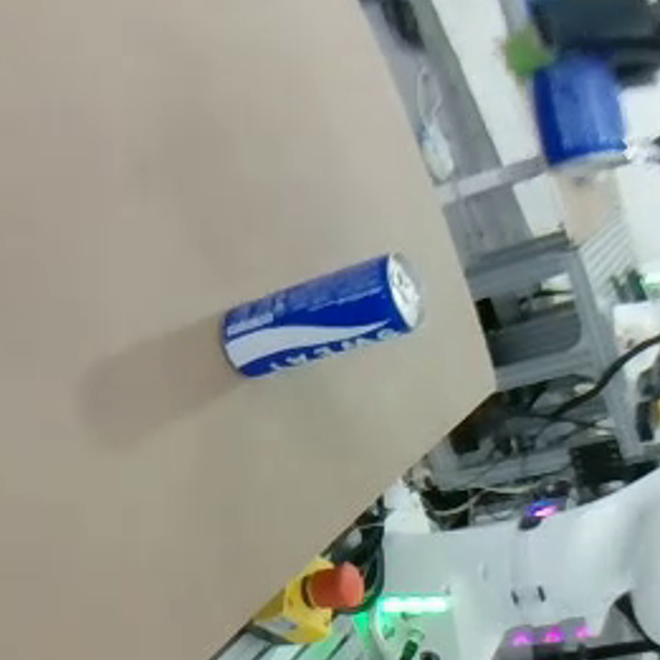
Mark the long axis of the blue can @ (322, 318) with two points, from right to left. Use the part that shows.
(420, 290) and (224, 349)

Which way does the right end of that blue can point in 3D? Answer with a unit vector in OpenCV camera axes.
x=0.85, y=-0.26, z=-0.45

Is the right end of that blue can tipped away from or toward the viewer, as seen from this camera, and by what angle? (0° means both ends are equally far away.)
28° toward the viewer

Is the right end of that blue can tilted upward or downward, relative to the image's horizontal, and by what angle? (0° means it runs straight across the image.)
17° upward

